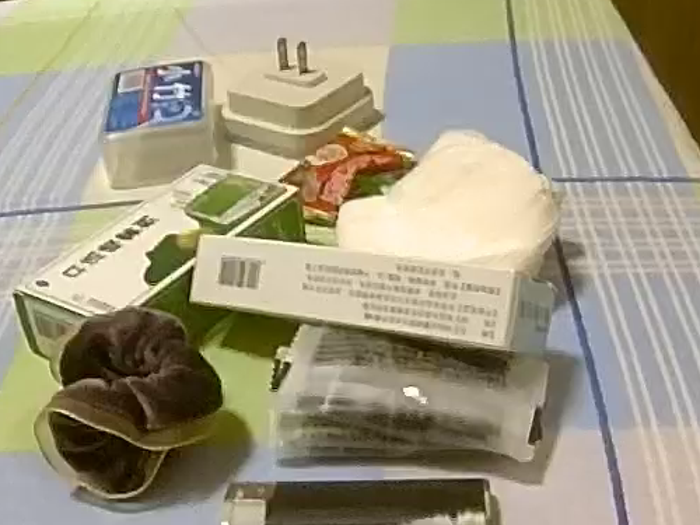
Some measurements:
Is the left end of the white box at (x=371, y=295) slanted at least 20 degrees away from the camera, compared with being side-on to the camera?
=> Yes.
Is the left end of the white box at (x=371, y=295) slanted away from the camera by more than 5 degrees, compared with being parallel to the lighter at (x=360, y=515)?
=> Yes.
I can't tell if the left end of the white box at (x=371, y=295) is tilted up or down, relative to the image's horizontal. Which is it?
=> Up.
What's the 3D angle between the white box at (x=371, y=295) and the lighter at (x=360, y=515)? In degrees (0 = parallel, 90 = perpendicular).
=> 26 degrees.
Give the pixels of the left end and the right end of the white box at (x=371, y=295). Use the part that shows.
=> (x=190, y=267) and (x=551, y=325)
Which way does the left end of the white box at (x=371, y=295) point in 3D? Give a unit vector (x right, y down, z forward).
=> [-0.87, -0.12, 0.48]
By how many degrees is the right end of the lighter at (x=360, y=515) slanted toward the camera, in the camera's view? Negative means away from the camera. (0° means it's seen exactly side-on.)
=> 4
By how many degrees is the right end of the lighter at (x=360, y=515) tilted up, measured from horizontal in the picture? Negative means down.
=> 1
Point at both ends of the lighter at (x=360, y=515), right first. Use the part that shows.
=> (x=500, y=513) and (x=220, y=516)
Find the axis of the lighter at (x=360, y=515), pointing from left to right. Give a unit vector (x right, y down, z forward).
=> [1.00, -0.03, -0.08]
